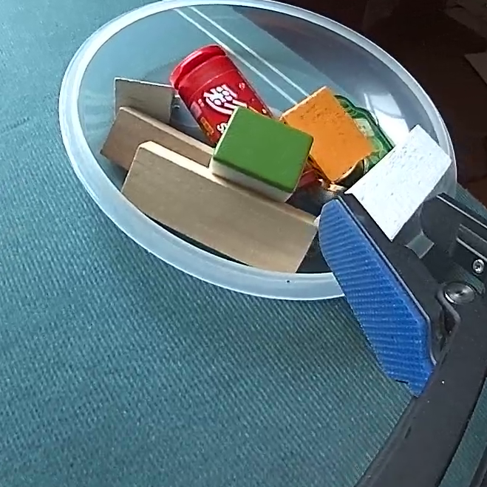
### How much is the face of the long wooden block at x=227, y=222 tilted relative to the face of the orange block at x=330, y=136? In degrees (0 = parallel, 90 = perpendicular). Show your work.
Normal (right, down, forward): [-0.15, 0.34, -0.93]
Other normal: [0.03, -0.10, -0.99]
Result: 28°

